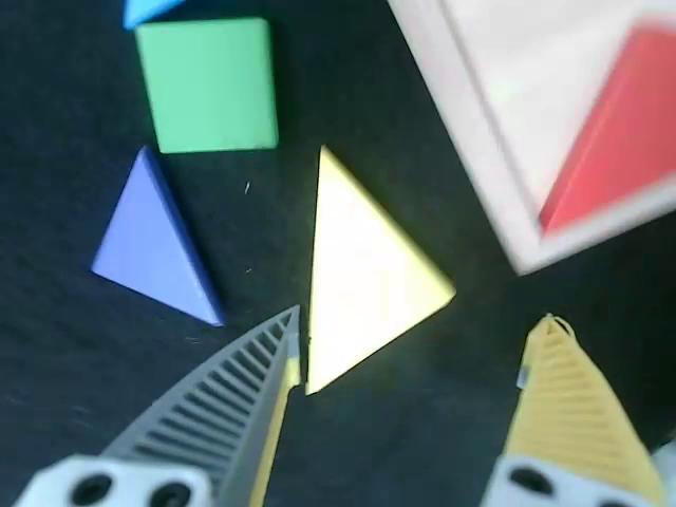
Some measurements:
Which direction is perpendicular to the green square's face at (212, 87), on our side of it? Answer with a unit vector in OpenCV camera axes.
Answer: x=0.05, y=0.41, z=-0.91
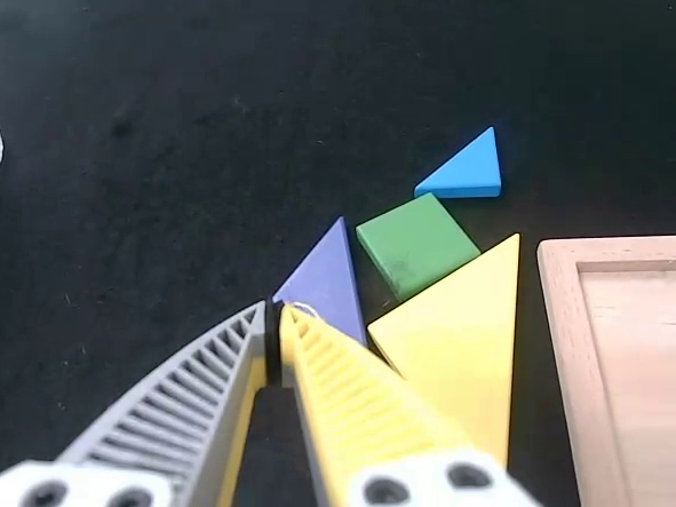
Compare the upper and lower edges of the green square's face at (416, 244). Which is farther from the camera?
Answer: the upper edge
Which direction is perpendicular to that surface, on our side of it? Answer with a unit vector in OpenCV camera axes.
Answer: x=-0.10, y=-0.49, z=-0.87
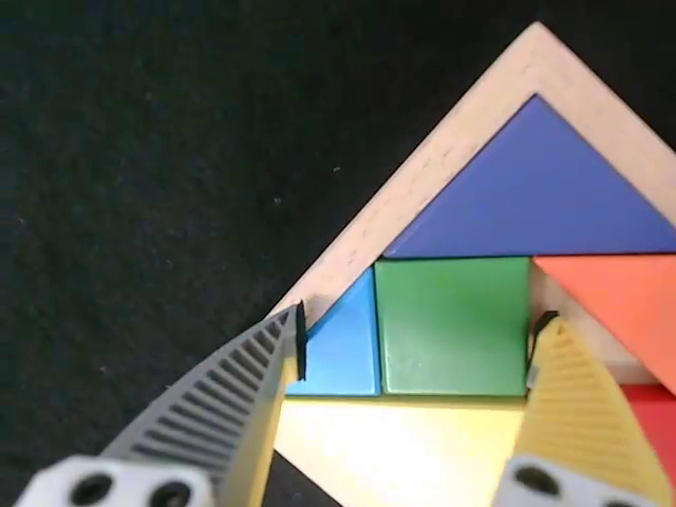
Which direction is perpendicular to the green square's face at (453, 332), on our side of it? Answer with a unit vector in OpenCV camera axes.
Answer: x=-0.14, y=0.26, z=-0.95
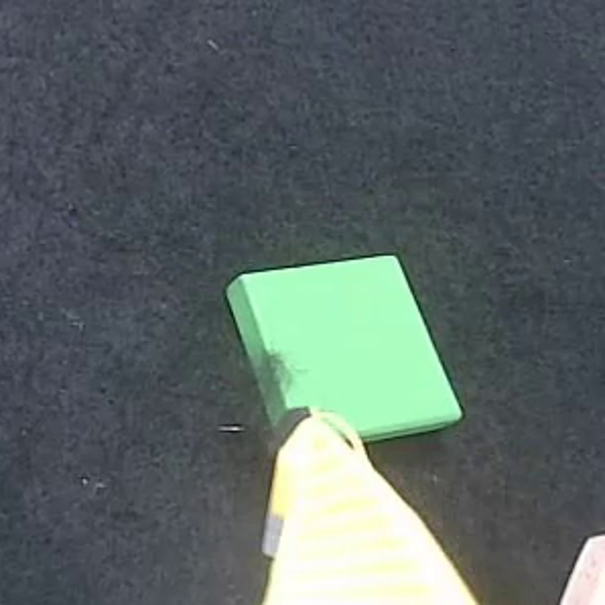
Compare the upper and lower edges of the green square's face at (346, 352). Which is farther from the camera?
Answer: the upper edge
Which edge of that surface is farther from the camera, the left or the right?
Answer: the right edge
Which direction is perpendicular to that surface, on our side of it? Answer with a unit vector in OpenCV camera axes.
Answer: x=0.44, y=-0.37, z=-0.82
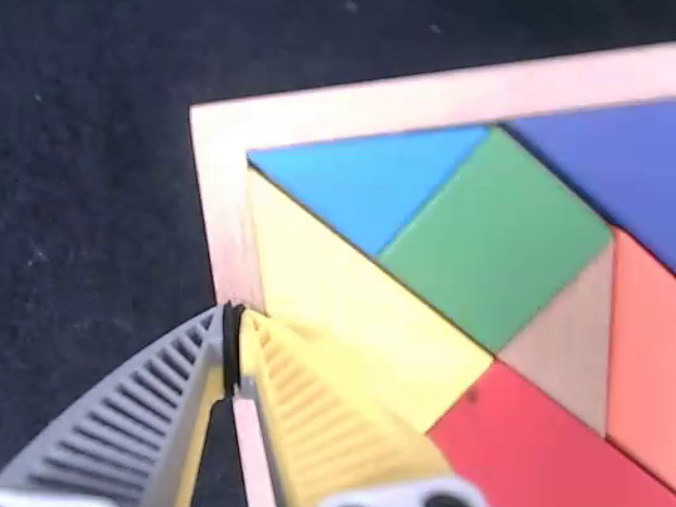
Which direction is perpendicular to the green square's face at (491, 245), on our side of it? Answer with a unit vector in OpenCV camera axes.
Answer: x=0.12, y=0.29, z=-0.95
